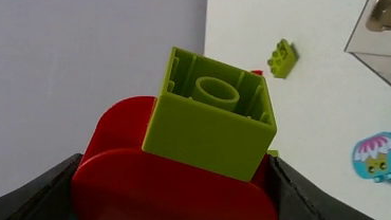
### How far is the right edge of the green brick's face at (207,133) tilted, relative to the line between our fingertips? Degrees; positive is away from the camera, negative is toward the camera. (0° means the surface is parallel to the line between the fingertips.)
-2

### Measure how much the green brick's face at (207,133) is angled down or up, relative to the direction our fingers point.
20° up

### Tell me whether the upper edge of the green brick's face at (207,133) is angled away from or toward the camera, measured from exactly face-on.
toward the camera

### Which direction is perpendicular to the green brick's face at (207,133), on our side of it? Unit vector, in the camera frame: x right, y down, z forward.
x=-0.05, y=0.50, z=-0.87

